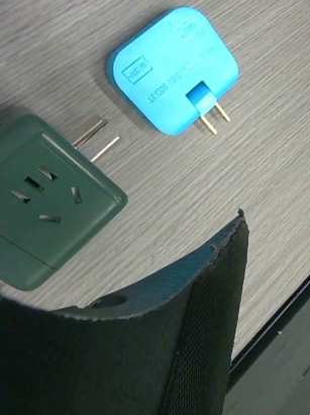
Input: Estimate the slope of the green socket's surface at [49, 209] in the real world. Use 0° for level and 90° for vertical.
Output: 1 degree
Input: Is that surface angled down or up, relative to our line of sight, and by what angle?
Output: 14 degrees down
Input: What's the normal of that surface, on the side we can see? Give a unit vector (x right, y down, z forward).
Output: (0.31, 0.24, -0.92)
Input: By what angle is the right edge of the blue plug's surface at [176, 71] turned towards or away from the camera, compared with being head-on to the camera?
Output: 20 degrees away from the camera
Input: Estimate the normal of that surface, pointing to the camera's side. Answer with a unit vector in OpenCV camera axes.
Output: (0.30, 0.26, -0.92)
